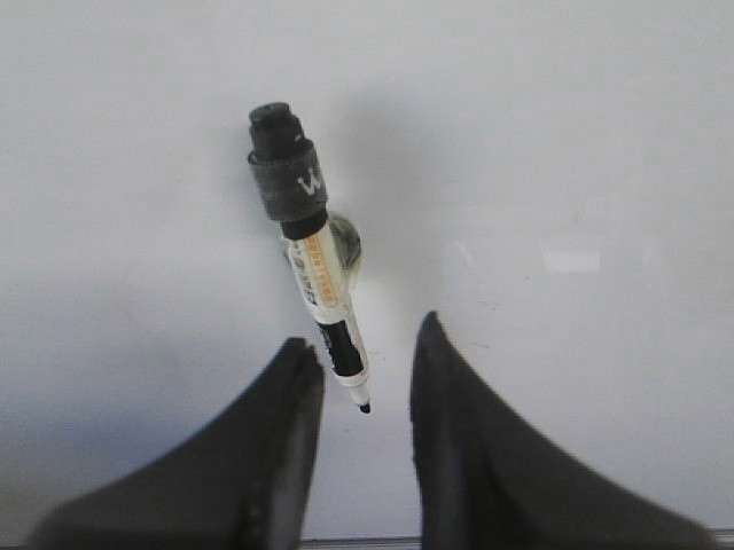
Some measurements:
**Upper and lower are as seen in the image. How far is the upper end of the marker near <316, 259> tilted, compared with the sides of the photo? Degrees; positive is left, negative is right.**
18

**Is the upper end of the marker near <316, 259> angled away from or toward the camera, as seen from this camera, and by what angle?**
37° toward

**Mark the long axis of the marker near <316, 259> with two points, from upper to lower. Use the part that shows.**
<265, 104> and <366, 413>

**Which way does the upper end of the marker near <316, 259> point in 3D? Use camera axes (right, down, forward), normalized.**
[-0.21, -0.77, -0.60]

